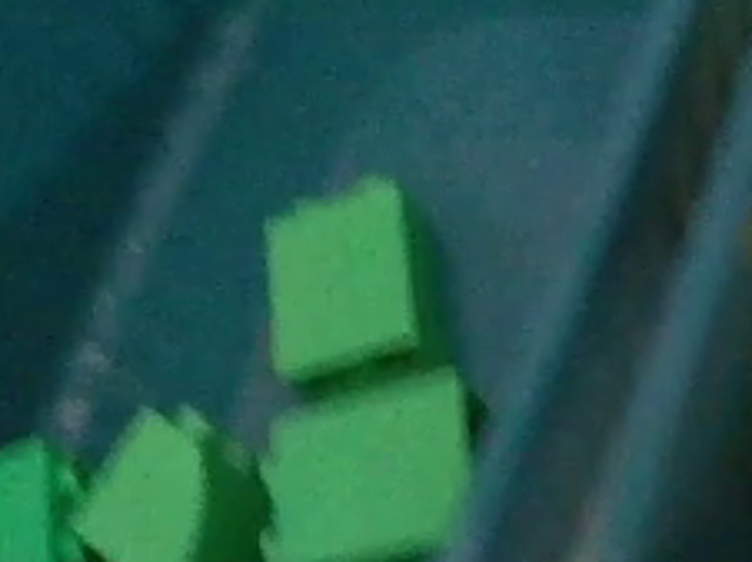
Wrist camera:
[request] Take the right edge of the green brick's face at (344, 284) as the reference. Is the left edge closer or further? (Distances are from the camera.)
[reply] Further
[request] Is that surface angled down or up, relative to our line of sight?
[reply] Up
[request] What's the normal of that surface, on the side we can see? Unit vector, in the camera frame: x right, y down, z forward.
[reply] x=-0.44, y=-0.50, z=-0.75
